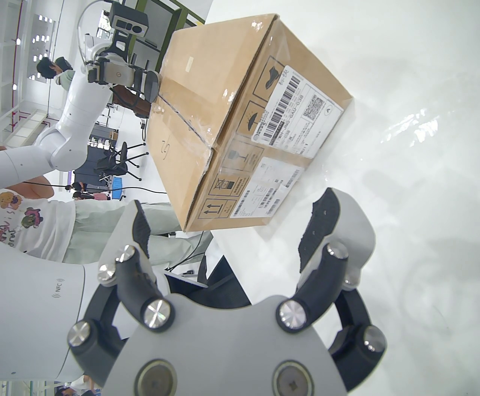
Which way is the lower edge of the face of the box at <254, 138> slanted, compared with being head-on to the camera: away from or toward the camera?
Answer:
Away.
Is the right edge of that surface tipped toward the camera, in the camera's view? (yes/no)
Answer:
No.
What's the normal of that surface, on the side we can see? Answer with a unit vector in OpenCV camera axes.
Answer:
[0.45, 0.63, -0.63]
